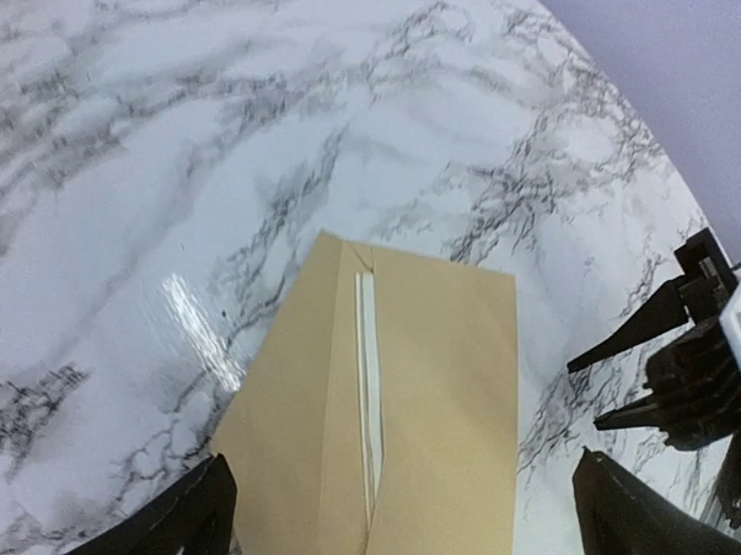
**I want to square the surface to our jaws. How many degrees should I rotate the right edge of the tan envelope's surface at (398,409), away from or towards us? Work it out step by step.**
Normal (right, down, forward): x=0.31, y=-0.31, z=-0.90
Line between the fingertips: x=1.00, y=-0.02, z=-0.09
Result: Turn it 23 degrees towards us.

